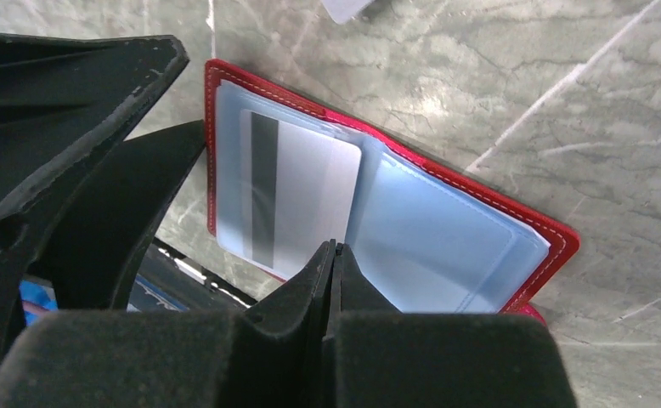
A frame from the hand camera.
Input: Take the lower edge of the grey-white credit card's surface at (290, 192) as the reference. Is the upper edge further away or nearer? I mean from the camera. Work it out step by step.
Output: Normal (right, down, forward): (-0.46, 0.46, -0.76)
Result: nearer
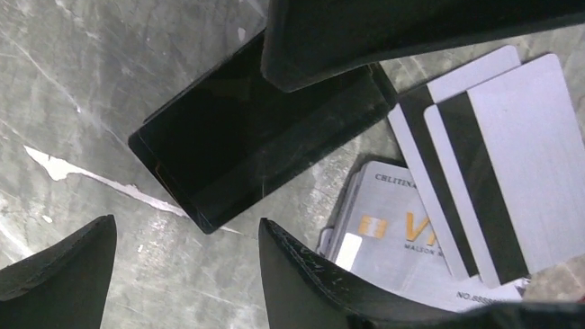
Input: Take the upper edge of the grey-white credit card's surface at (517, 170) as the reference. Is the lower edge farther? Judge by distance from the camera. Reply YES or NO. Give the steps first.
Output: Normal (right, down, forward): (0.21, 0.14, -0.97)
Result: YES
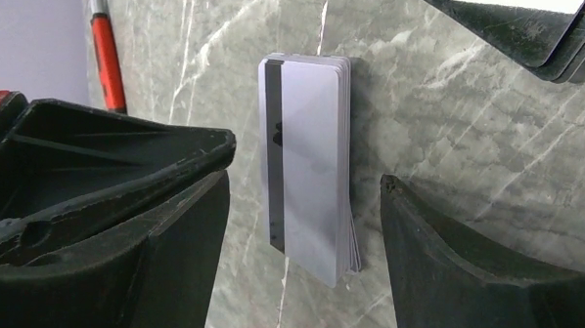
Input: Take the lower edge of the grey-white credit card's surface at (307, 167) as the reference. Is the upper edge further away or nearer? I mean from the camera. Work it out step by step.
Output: Normal (right, down, forward): (-0.78, 0.21, -0.59)
Result: nearer
